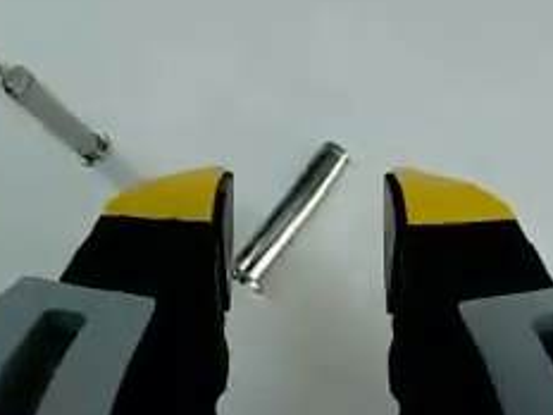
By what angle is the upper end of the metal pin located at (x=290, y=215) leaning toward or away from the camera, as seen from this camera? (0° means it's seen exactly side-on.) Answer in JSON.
{"direction": "away", "degrees": 1}

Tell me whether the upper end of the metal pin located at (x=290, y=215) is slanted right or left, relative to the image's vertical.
right

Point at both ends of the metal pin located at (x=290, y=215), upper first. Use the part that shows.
(x=340, y=147) and (x=237, y=282)

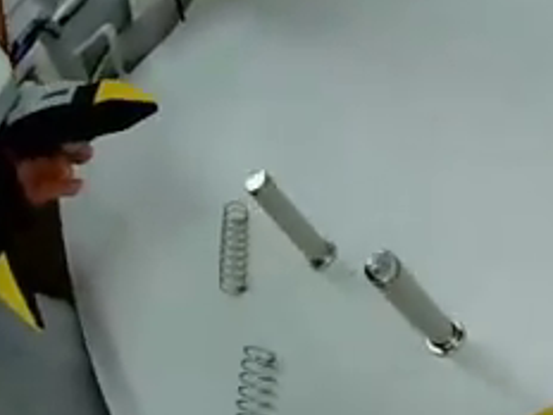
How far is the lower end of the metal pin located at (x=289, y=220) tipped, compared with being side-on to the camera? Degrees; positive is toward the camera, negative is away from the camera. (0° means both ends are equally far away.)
-41

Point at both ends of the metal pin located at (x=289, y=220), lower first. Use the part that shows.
(x=330, y=263) and (x=250, y=175)

